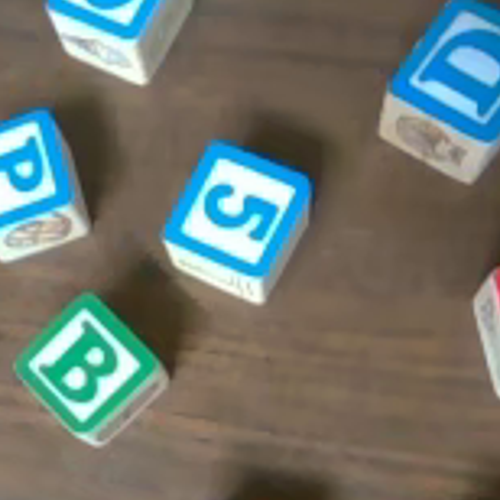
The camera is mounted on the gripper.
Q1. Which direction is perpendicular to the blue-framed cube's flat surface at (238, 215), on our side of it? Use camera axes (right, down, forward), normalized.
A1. [-0.04, -0.28, -0.96]

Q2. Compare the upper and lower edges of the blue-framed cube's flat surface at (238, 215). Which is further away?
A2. Upper.

